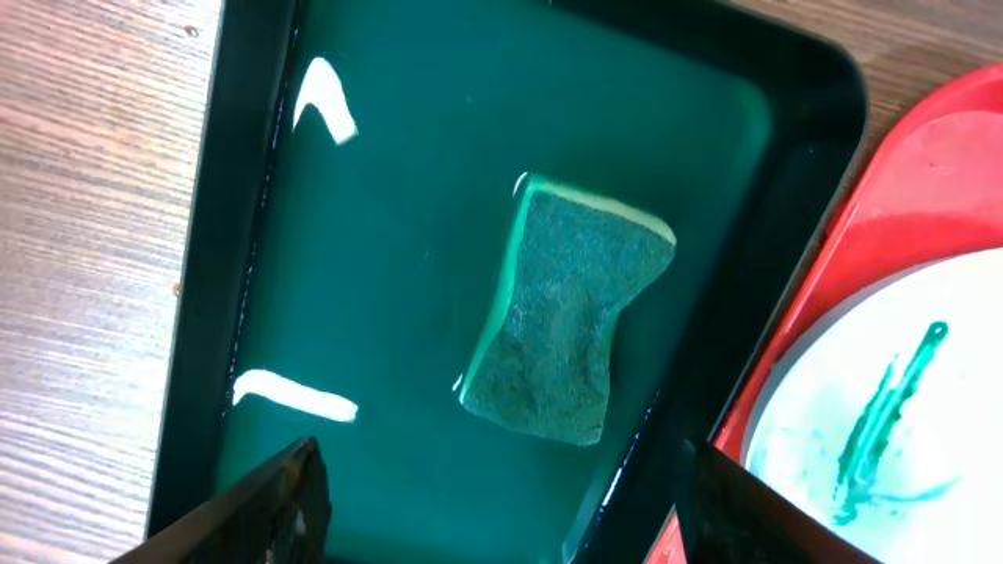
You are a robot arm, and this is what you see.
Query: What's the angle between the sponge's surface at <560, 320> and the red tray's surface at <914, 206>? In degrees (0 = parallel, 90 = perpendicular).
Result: 1°
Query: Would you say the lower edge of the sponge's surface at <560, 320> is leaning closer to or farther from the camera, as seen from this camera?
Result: farther
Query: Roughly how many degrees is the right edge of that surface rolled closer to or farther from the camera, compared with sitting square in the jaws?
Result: 1° closer
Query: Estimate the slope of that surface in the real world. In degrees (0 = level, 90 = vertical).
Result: 2°
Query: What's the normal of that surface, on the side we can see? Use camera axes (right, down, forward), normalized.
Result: (-0.02, 0.31, -0.95)
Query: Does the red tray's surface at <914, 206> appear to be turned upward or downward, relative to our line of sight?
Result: down
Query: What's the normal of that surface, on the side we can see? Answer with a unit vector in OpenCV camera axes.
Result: (0.01, 0.30, -0.95)
